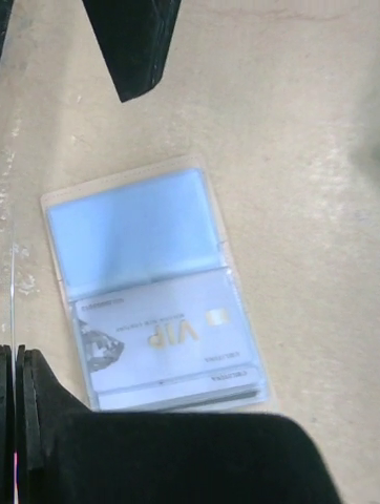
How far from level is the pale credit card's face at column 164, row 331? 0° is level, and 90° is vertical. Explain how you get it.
Normal (right, down, forward): (0.10, -0.30, -0.95)
Up: (0.15, -0.20, -0.97)
Result: 6 degrees

